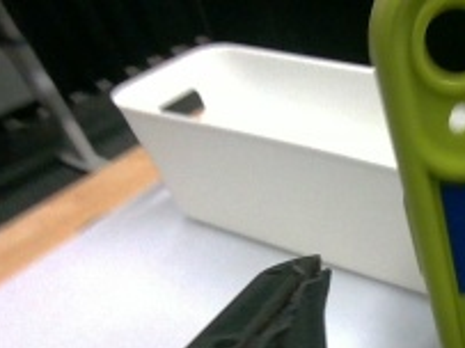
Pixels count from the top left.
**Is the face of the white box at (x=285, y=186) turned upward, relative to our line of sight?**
No

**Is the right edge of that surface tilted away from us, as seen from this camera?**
No

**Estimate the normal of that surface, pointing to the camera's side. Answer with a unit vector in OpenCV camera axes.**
x=-0.64, y=0.57, z=-0.51

